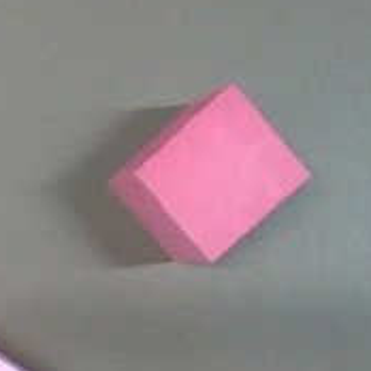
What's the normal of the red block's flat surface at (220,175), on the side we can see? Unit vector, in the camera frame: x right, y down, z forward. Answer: (0.28, -0.06, -0.96)
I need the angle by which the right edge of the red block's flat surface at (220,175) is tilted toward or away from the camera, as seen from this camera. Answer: away by 18 degrees
